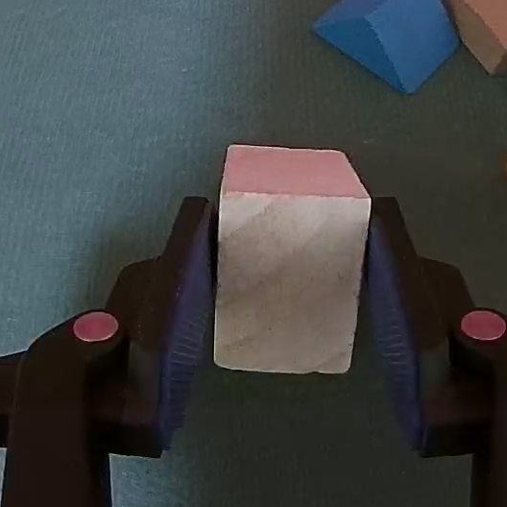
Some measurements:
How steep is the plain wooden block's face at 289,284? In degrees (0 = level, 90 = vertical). 51 degrees.
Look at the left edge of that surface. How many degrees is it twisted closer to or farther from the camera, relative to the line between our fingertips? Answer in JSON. {"direction": "closer", "degrees": 1}
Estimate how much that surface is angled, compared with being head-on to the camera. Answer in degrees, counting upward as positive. -33
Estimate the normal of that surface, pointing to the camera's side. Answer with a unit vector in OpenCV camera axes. [-0.04, 0.49, -0.87]
